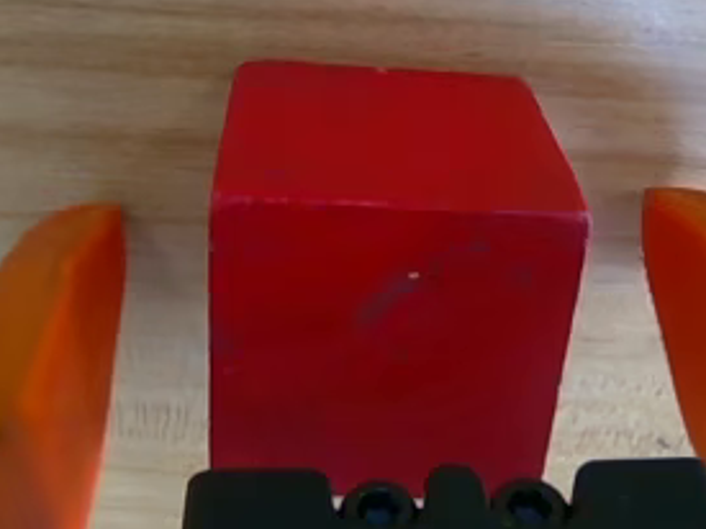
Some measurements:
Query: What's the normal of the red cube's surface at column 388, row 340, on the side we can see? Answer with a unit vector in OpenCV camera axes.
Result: x=0.03, y=0.50, z=-0.87
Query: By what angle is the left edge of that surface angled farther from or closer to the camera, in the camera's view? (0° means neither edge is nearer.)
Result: Closer by 4 deg
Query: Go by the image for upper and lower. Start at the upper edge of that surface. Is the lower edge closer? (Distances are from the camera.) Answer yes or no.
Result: No
